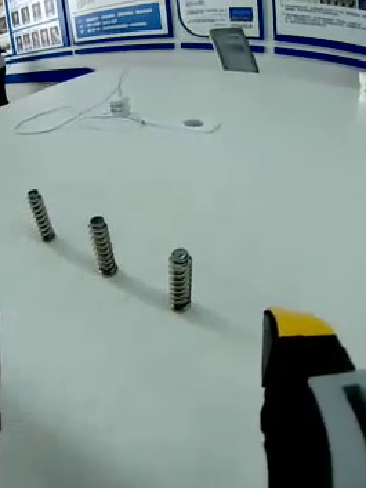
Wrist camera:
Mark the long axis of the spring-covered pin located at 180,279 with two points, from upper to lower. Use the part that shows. 180,249 and 179,310
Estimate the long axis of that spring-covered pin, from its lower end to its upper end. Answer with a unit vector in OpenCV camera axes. [0.00, -0.74, -0.67]
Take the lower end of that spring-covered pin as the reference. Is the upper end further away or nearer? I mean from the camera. nearer
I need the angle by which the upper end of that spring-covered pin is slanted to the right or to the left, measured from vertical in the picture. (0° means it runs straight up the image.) 1° to the right
